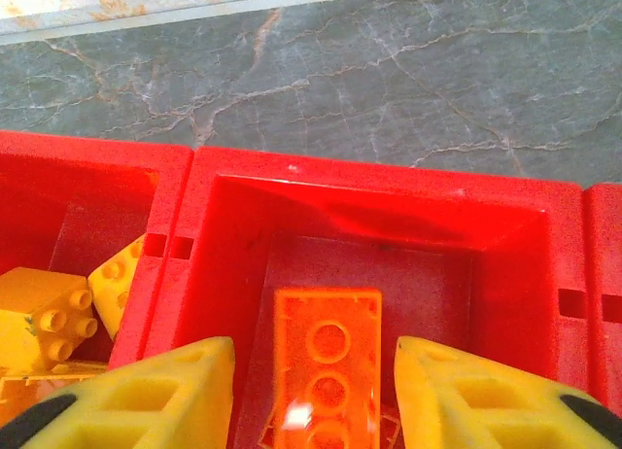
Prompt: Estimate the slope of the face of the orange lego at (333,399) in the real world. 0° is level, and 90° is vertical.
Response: 10 deg.

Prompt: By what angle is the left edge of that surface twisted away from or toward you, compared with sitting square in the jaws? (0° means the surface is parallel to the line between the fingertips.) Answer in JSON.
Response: {"direction": "away", "degrees": 5}

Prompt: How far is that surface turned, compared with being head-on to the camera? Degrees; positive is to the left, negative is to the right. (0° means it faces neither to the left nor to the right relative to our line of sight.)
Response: 2

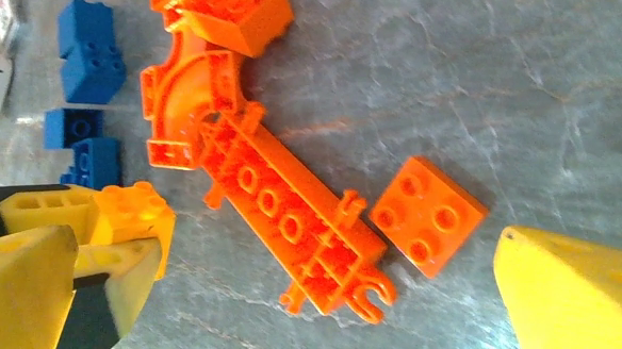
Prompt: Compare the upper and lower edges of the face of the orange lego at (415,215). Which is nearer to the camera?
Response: The upper edge.

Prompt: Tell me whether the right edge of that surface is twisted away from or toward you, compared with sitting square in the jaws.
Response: Toward.

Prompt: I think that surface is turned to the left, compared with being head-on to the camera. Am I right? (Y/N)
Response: Y

